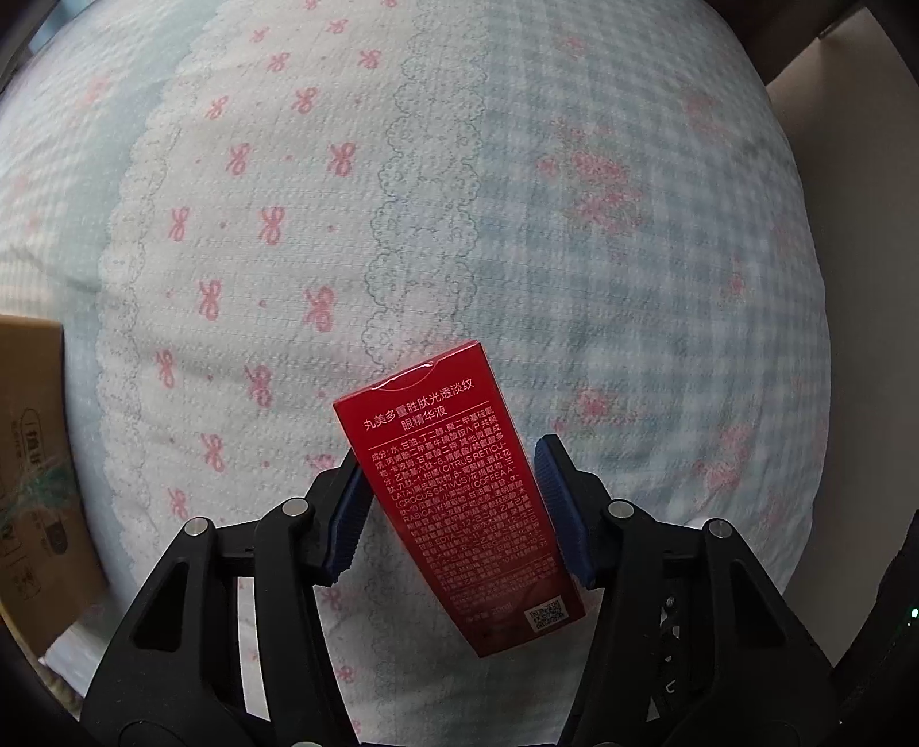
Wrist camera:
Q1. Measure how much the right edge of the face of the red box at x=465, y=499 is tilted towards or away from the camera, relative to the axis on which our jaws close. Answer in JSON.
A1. {"direction": "away", "degrees": 5}

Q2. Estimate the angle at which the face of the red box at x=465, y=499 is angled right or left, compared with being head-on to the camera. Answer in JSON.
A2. {"direction": "right", "degrees": 7}

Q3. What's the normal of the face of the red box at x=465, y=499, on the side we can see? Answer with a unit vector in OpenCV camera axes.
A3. [0.09, 0.04, -1.00]

